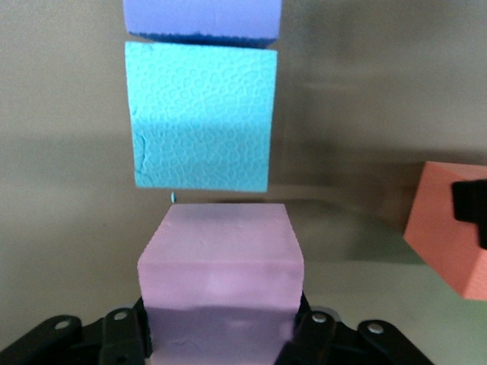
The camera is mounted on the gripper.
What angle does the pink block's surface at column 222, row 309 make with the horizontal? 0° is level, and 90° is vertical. 3°
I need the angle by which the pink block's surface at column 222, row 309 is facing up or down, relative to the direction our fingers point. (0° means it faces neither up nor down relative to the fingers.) 14° down
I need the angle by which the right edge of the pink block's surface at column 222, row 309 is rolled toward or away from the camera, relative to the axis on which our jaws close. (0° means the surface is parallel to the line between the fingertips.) 2° away
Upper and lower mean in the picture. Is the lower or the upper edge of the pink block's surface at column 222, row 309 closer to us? upper
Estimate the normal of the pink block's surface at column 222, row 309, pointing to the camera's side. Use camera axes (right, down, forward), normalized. x=0.03, y=0.32, z=-0.95
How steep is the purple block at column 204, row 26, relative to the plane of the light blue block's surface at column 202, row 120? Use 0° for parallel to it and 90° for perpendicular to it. 2°
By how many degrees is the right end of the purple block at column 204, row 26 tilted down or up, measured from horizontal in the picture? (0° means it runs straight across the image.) 1° down
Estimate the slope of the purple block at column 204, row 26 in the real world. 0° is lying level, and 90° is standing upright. 2°
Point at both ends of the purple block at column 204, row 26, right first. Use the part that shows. column 279, row 28 and column 125, row 25
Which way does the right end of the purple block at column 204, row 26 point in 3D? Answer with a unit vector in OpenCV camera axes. x=1.00, y=-0.01, z=0.04
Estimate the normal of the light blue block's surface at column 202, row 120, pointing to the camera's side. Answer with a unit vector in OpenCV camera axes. x=0.01, y=0.33, z=-0.94
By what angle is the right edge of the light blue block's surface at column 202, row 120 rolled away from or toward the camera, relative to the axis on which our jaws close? 1° away
